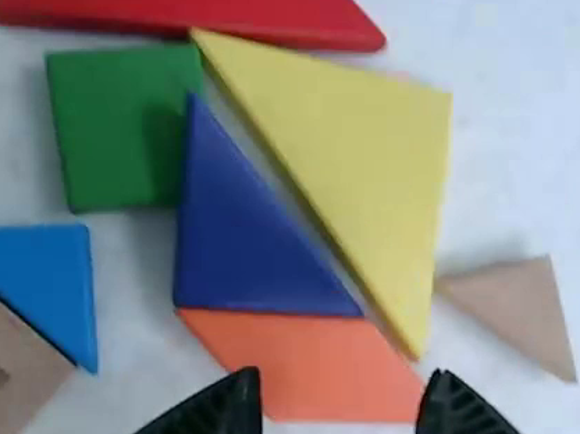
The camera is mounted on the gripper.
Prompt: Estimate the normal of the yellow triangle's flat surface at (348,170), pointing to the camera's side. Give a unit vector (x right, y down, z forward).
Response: [0.23, -0.13, -0.96]

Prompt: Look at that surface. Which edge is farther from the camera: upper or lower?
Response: upper

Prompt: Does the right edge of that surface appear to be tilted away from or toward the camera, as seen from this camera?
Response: away

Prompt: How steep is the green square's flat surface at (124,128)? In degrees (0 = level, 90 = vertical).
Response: 1 deg

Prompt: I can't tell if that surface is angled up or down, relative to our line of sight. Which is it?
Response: up

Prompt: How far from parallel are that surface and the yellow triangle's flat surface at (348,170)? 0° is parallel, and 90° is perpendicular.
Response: 1 deg

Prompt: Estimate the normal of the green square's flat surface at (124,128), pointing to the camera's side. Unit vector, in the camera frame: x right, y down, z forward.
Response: [0.22, -0.13, -0.97]

